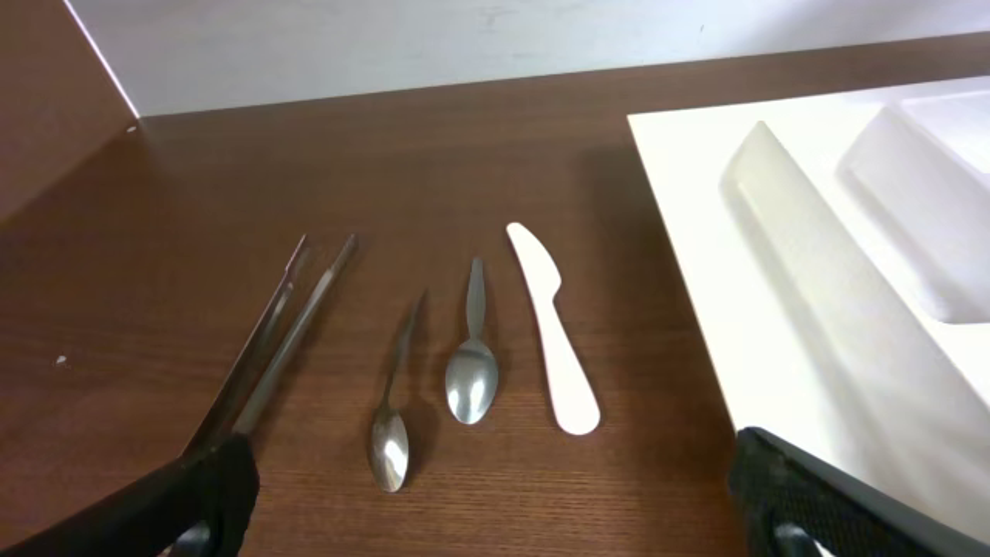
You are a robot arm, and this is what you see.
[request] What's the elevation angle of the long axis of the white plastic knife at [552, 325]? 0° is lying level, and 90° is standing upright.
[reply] 1 degree.
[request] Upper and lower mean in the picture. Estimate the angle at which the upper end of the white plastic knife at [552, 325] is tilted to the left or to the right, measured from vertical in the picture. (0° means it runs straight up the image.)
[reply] 15 degrees to the left.
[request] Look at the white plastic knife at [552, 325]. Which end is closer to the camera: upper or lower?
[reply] The lower end.
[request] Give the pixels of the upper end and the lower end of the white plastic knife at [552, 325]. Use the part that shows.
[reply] [524, 220] and [580, 435]
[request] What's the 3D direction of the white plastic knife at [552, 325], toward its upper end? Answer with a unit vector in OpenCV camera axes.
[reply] x=-0.11, y=-0.68, z=0.73
